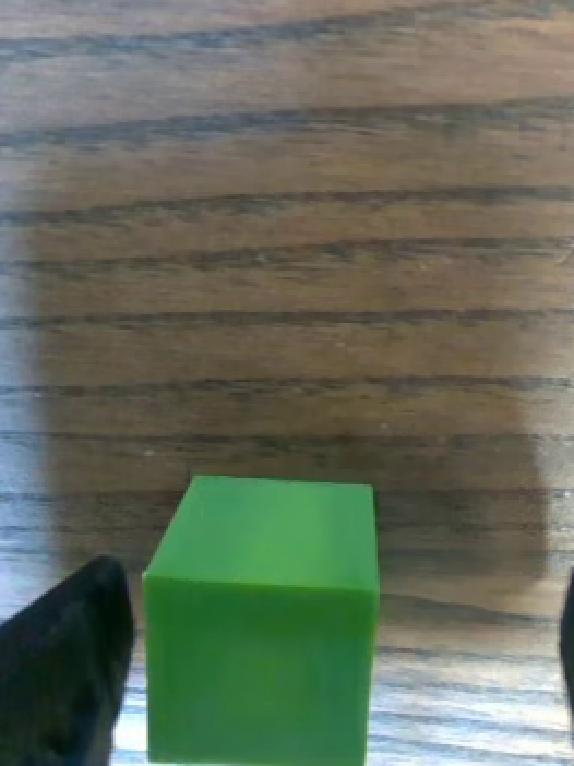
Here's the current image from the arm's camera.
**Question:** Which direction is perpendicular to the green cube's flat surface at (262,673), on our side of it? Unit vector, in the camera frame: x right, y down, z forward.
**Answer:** x=-0.06, y=0.25, z=-0.97

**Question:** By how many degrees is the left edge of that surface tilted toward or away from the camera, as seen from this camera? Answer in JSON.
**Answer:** {"direction": "away", "degrees": 5}

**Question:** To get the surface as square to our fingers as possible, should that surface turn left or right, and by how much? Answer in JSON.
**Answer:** {"turn": "left", "degrees": 2}

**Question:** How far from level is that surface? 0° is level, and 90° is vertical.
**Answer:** 0 degrees

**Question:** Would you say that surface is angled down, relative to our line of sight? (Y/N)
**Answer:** Y

